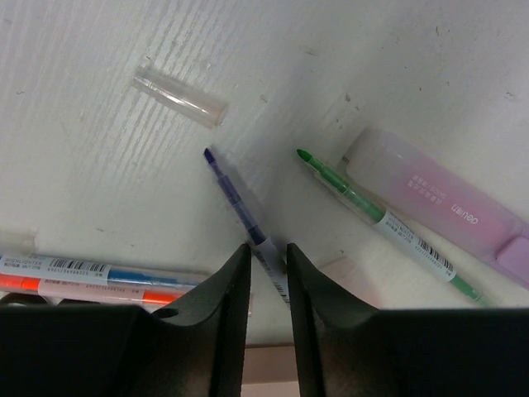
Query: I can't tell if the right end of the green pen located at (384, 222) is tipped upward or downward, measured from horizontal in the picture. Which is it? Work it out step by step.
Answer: Ends: right (489, 307); left (296, 151)
Result: down
